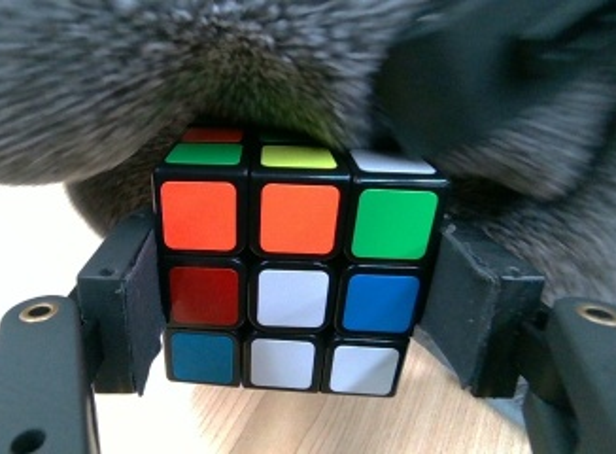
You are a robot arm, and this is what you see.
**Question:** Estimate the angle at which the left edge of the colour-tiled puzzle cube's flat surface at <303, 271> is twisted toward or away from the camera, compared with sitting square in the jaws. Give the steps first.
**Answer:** Normal (right, down, forward): [0.04, 0.41, -0.91]
Line between the fingertips: [0.99, 0.00, 0.15]
Result: 5 degrees away from the camera

